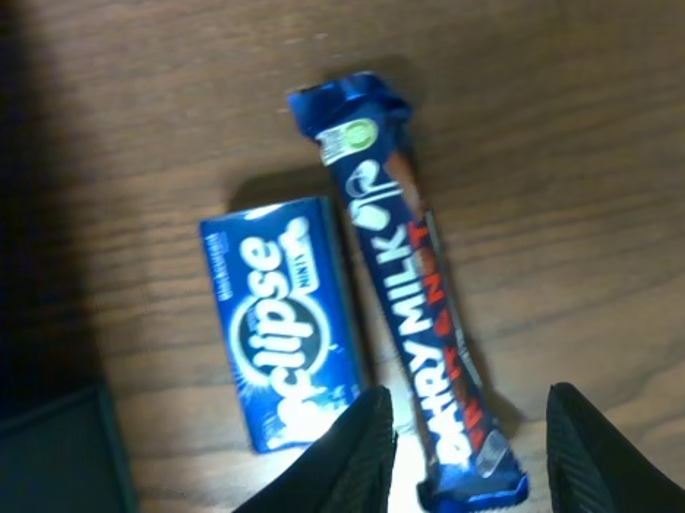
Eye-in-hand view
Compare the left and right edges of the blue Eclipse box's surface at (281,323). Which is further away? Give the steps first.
Normal (right, down, forward): (-0.20, 0.09, -0.97)
Result: Left
